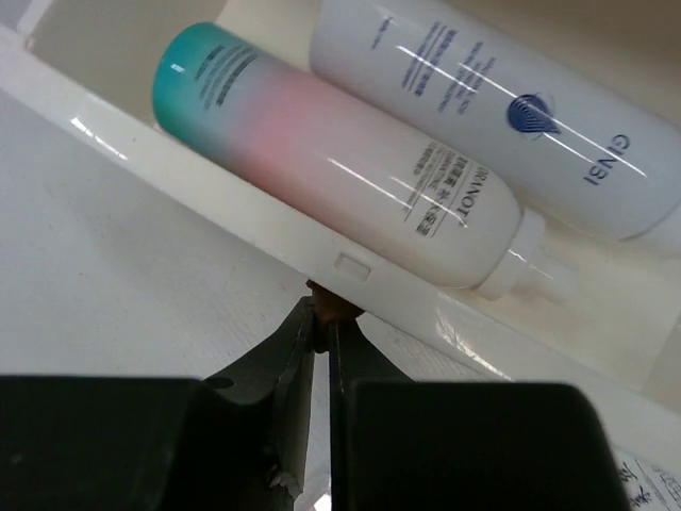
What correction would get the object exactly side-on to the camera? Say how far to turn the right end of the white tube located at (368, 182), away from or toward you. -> turn it 8° away from me
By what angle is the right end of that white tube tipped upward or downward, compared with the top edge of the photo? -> 31° down
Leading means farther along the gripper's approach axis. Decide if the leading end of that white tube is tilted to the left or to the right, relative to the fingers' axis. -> left
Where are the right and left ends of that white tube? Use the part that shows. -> (566, 301) and (162, 60)
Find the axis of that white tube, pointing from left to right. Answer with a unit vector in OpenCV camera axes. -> (0.85, 0.52, -0.07)
